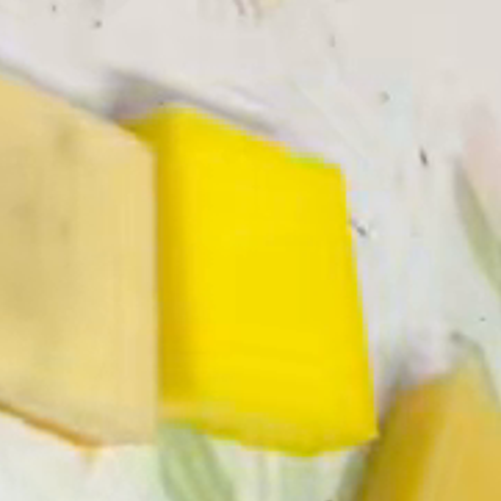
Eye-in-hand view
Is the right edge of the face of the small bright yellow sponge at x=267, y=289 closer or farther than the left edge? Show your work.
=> Normal (right, down, forward): [0.79, -0.18, -0.58]
Result: farther
